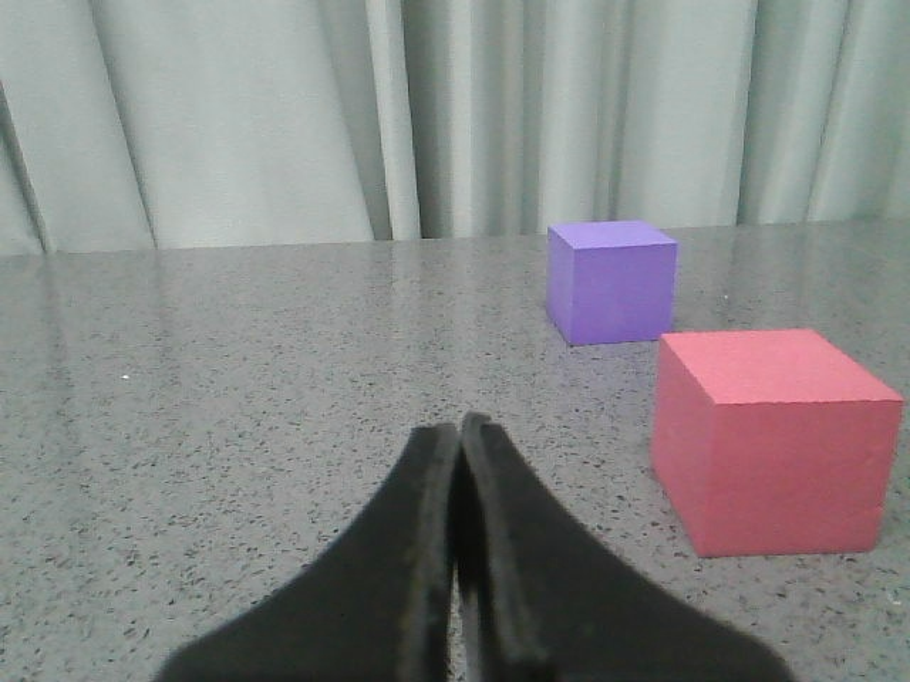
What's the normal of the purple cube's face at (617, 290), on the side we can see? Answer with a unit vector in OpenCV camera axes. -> x=0.10, y=0.40, z=-0.91
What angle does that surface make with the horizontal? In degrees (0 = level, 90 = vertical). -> 89°
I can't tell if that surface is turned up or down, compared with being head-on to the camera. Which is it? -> down
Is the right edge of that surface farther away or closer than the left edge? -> farther away
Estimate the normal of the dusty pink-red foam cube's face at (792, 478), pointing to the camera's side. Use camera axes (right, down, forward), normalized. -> x=0.01, y=0.39, z=-0.92
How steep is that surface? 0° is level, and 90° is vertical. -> 90°
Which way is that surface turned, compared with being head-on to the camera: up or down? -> down
